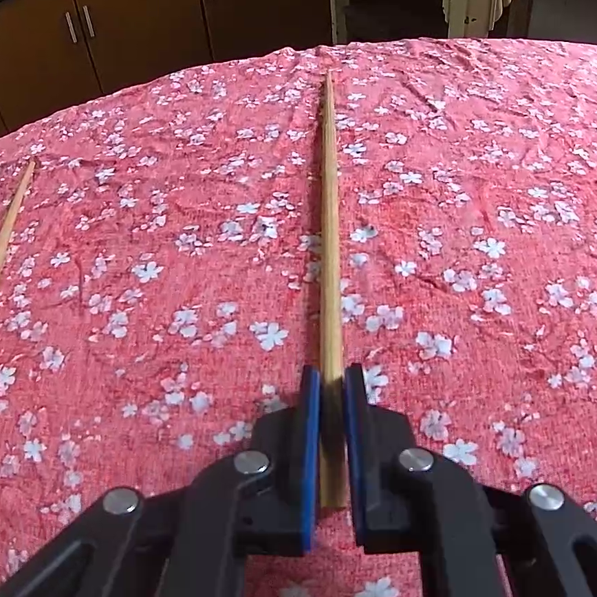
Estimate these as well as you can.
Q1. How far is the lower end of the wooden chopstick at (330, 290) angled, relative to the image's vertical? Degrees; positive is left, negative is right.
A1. -1

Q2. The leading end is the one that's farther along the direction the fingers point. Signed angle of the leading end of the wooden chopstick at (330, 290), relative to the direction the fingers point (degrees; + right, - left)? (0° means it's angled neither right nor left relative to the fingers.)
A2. -1

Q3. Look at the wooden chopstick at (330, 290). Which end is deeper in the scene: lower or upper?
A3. upper

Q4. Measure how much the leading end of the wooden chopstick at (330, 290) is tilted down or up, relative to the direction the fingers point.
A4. 34 deg up

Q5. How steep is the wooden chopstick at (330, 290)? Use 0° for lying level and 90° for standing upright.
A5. 2 deg

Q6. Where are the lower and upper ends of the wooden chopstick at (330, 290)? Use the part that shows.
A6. (333, 508) and (328, 72)

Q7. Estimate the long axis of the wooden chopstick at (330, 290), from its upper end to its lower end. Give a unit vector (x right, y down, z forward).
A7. (-0.04, 0.78, -0.62)

